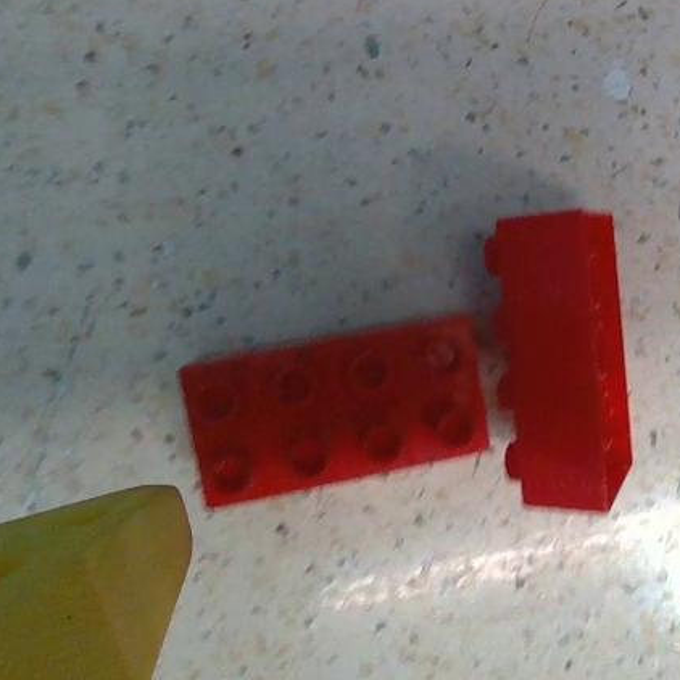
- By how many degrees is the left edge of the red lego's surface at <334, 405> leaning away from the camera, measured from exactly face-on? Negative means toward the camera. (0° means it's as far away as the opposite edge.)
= 3
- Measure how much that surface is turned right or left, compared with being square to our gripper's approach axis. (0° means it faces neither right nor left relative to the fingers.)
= Right by 11°.
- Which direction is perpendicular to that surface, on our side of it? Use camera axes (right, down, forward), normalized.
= (-0.04, 0.06, -1.00)
